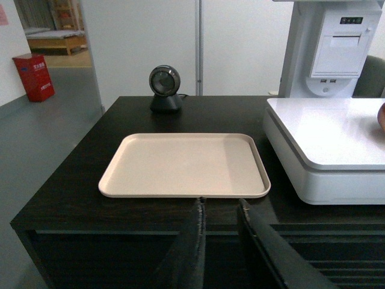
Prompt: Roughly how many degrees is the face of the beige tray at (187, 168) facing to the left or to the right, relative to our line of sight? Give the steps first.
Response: Normal (right, down, forward): x=-0.03, y=-0.87, z=-0.49
Result: 4 deg left

